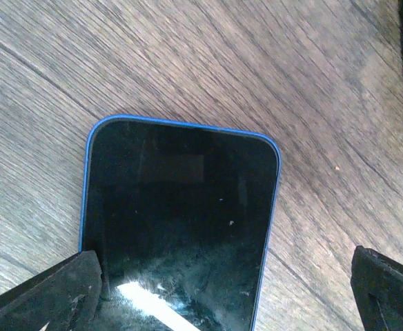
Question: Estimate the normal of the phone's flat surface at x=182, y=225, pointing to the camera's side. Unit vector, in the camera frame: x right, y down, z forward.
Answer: x=0.11, y=0.16, z=-0.98

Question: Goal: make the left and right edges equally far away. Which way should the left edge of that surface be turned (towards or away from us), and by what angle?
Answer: Turn it 3° away from us.

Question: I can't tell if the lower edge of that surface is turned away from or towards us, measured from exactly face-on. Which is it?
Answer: Away.

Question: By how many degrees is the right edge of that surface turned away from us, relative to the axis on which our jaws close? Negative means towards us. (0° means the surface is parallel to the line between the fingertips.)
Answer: 11

